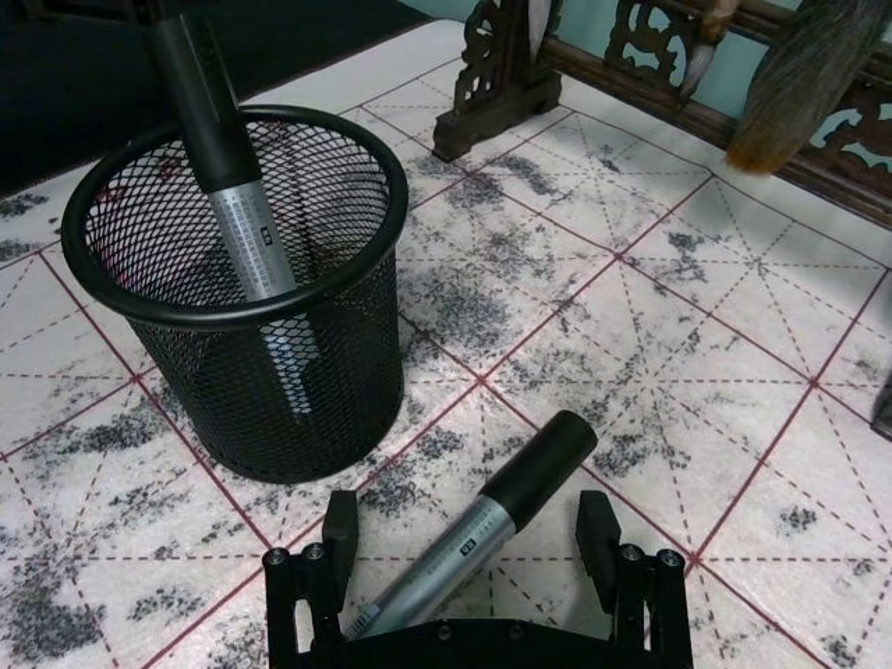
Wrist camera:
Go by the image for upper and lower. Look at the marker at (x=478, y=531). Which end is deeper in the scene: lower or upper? upper
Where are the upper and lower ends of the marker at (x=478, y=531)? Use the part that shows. (x=585, y=422) and (x=359, y=652)
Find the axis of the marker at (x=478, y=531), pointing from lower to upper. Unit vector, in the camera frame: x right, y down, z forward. x=0.72, y=-0.56, z=0.42
